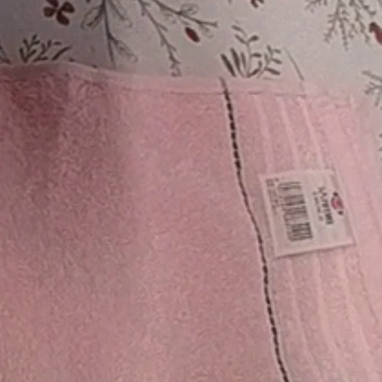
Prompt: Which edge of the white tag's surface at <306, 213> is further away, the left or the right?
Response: The right edge.

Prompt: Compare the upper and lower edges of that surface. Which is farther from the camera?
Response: The upper edge.

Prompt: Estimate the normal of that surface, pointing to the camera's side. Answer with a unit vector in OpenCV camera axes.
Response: [0.53, -0.26, -0.81]

